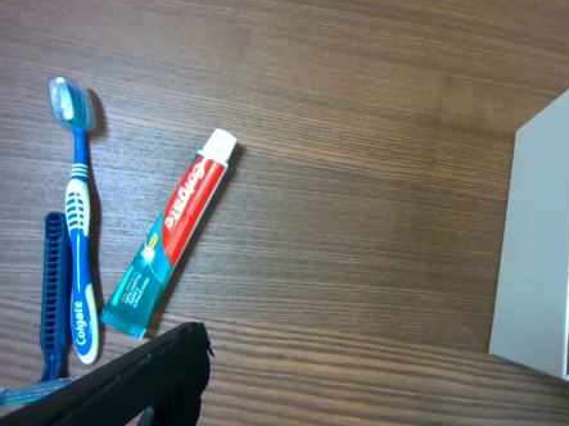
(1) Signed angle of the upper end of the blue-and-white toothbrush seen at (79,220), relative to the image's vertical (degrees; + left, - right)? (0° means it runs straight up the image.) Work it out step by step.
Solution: Ends: upper (76,78); lower (83,364)
Result: 2
